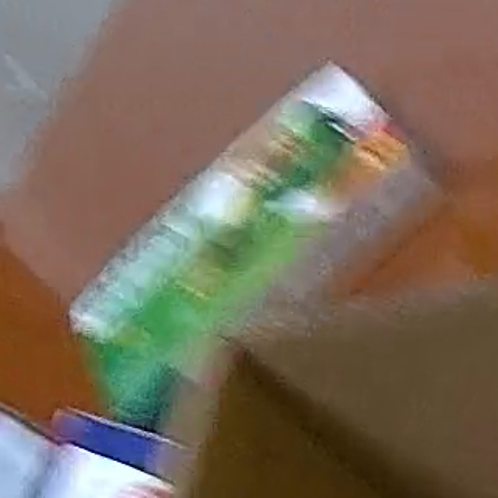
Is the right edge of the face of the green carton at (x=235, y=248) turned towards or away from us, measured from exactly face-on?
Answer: towards
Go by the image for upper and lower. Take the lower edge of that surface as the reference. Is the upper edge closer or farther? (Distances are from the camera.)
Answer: farther
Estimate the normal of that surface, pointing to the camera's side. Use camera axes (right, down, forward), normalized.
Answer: [-0.57, -0.59, -0.57]
